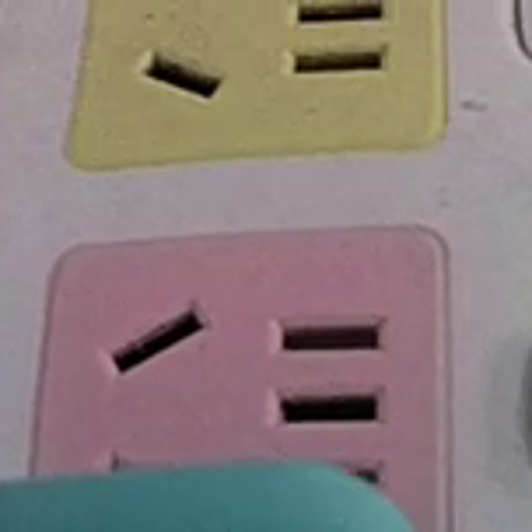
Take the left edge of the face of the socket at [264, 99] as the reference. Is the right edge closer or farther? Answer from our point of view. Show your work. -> Normal (right, down, forward): [-0.12, -0.50, -0.86]
Result: closer
